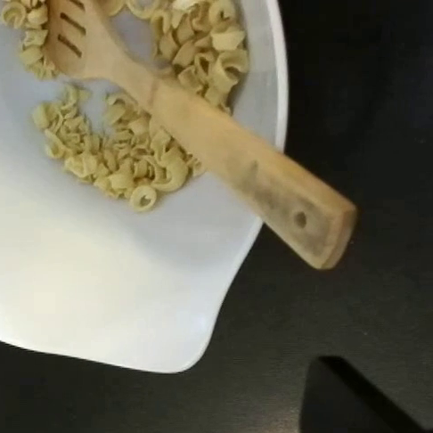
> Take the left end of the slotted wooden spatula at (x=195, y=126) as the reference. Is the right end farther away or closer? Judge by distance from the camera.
Closer
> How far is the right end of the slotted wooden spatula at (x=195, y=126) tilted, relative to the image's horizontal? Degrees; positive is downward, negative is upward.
37
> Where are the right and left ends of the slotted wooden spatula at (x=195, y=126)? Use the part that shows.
(x=354, y=246) and (x=40, y=9)
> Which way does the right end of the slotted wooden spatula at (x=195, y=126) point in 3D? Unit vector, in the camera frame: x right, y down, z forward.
[0.51, 0.48, -0.71]
